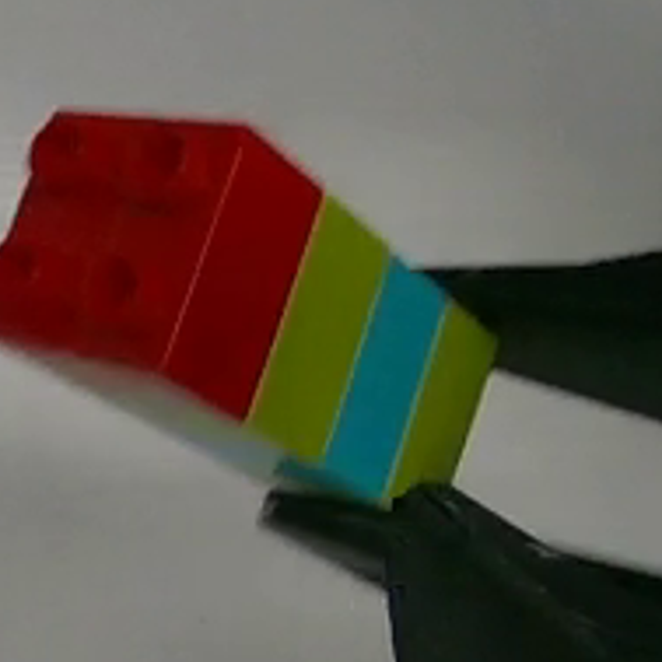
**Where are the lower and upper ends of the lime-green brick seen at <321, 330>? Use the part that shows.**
<279, 451> and <364, 208>

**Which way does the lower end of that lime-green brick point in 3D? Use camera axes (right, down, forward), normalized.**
x=-0.32, y=0.93, z=-0.18

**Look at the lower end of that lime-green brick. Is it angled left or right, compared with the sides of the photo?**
left

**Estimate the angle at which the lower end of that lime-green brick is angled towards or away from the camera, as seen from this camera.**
10° towards

